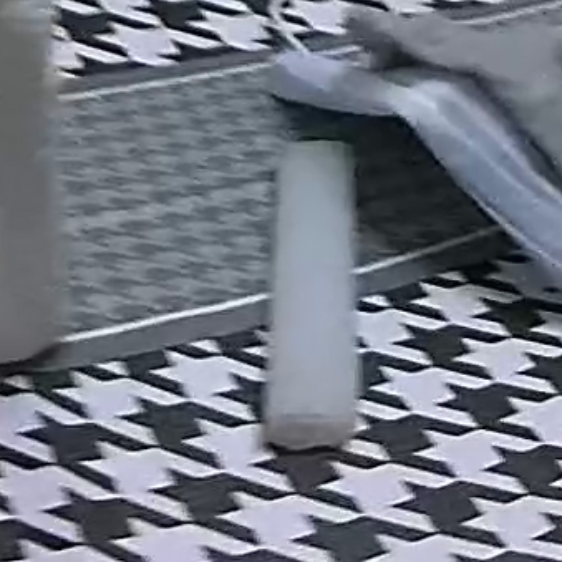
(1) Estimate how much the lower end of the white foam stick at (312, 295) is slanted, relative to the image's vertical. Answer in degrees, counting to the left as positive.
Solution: 1
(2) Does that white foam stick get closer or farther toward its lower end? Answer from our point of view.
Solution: closer
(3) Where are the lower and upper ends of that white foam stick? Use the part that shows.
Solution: (308, 450) and (314, 139)
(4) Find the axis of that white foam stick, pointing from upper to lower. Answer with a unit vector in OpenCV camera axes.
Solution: (-0.03, 0.74, -0.68)
